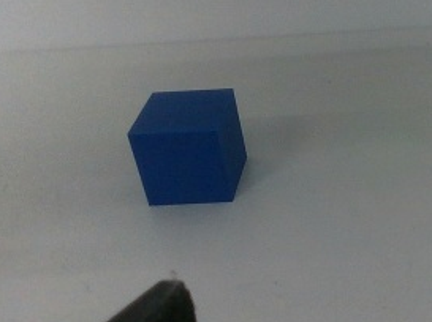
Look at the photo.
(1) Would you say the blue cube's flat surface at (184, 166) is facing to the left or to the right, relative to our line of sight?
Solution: Left
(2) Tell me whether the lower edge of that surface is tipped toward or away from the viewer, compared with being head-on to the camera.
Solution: Away
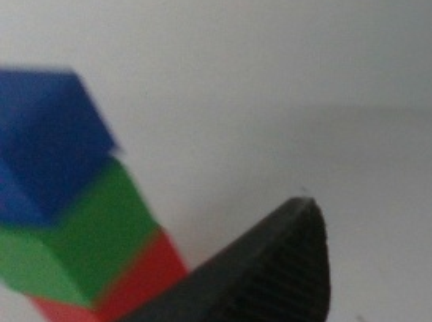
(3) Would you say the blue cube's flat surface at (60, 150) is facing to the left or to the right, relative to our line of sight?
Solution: Right
